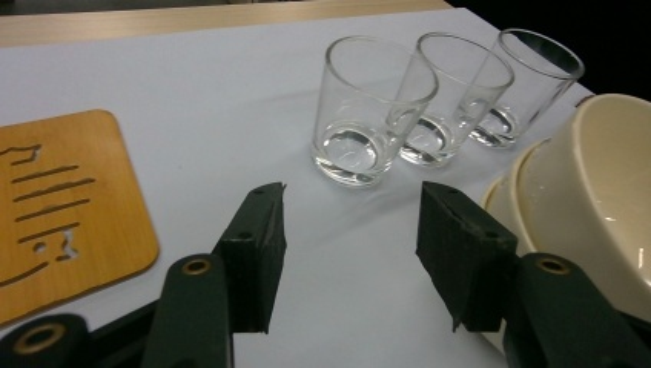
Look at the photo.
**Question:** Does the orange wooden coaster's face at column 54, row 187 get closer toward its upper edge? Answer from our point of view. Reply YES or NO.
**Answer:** NO

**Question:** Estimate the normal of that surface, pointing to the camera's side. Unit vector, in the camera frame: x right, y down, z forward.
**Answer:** x=0.17, y=-0.63, z=-0.76

